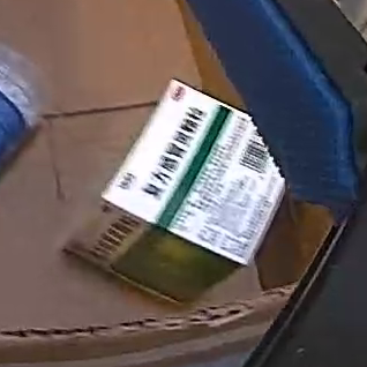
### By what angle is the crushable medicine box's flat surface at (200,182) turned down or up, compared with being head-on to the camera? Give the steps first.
Normal (right, down, forward): (0.32, -0.35, -0.88)
Result: up by 22°

